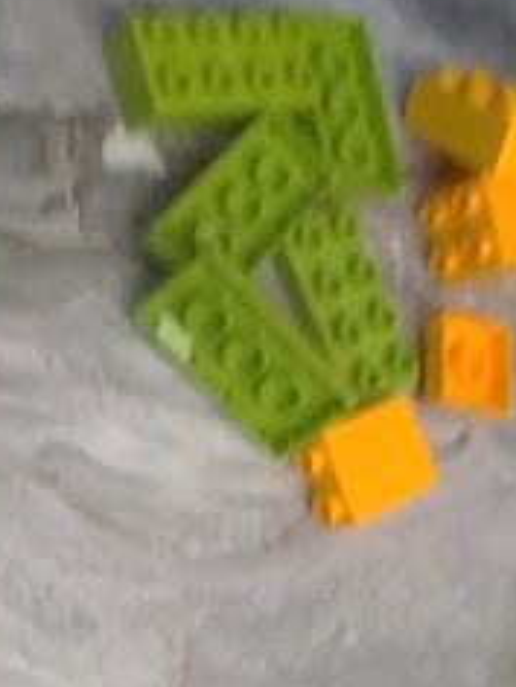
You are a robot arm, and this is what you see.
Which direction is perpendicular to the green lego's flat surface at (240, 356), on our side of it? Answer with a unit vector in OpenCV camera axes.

x=0.24, y=0.23, z=-0.94

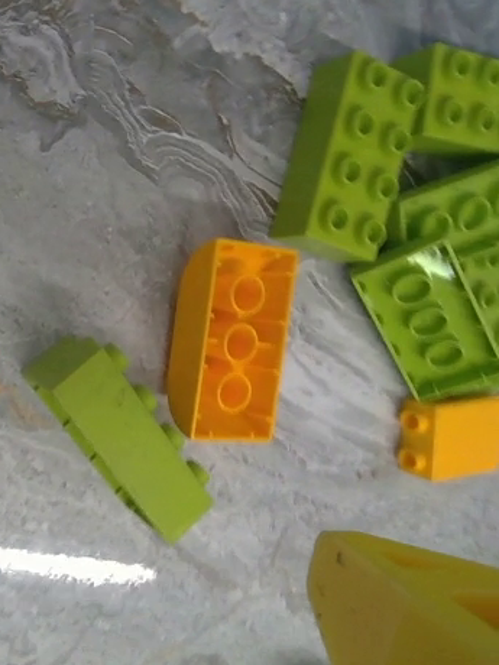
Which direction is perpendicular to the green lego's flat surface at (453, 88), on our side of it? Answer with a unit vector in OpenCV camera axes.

x=0.59, y=0.10, z=-0.80

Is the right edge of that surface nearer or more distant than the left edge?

more distant

